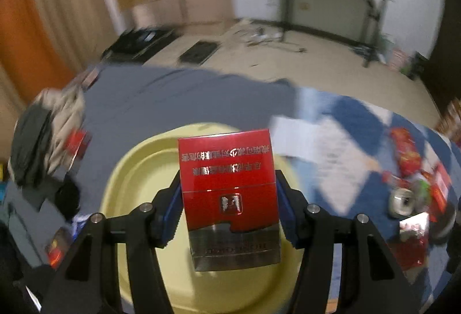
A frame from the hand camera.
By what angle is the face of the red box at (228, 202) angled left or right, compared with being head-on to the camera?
0 degrees.
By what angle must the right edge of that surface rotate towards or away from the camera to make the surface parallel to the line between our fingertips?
Turn it away from the camera by 1 degree.
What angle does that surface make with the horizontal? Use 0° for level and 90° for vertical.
23 degrees.
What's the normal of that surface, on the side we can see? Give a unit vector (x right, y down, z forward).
(0.01, -0.06, -1.00)
